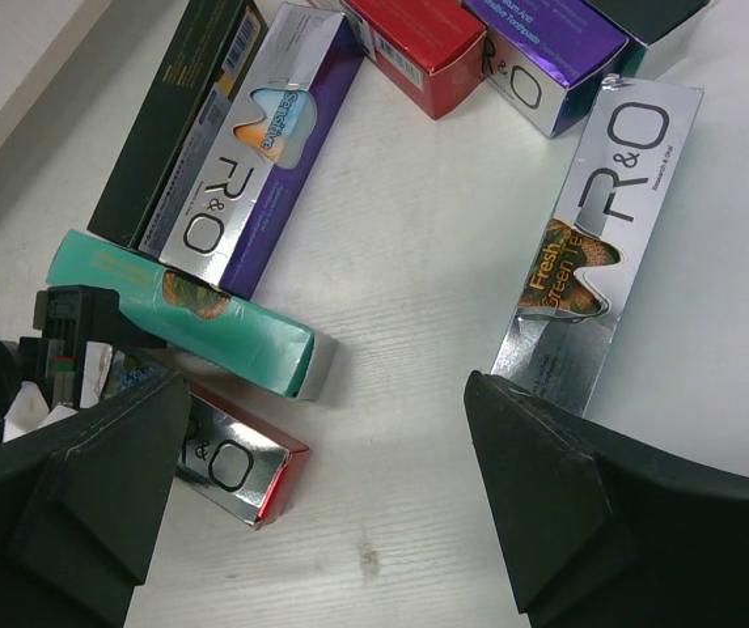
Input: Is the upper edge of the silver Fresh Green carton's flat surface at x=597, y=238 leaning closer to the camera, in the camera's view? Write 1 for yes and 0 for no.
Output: 0
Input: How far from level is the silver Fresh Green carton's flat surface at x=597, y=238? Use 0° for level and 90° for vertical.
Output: 0°
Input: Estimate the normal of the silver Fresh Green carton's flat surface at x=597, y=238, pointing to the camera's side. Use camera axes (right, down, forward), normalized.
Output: x=-0.19, y=-0.16, z=-0.97
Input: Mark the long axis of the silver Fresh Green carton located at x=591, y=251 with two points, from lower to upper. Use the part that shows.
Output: x=535, y=398 and x=656, y=81
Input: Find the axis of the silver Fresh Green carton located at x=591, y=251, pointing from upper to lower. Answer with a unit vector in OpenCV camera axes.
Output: x=-0.37, y=0.93, z=-0.07
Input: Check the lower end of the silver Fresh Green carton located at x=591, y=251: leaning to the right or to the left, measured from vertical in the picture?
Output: left
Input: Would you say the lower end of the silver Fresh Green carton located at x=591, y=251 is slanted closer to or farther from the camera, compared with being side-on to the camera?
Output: closer
